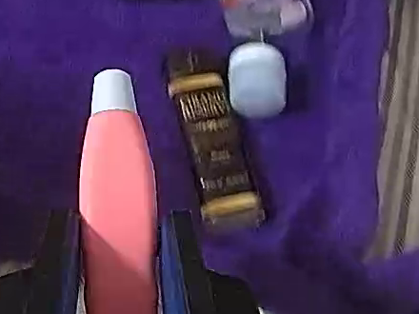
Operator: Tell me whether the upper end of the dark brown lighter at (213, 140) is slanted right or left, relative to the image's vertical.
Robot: left
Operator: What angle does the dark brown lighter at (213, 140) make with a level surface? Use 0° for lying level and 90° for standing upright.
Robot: 1°
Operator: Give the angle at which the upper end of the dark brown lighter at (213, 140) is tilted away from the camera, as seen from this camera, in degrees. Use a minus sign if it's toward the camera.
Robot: 29
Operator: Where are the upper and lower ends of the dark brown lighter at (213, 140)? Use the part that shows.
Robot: (188, 49) and (238, 231)
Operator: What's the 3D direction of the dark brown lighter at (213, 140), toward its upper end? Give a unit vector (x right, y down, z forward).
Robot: x=-0.23, y=-0.86, z=0.45
